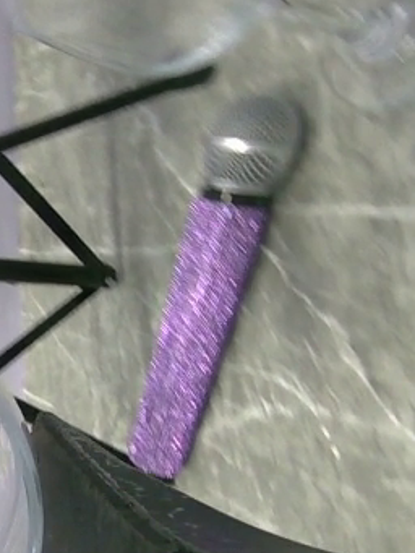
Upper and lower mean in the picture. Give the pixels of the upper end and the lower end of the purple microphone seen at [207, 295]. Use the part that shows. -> [268, 97] and [151, 474]
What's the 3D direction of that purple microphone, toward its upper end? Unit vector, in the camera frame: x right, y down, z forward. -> x=0.25, y=-0.94, z=-0.22
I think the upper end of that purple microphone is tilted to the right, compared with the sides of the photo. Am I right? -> Yep.
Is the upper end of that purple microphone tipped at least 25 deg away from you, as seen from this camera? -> Nope.
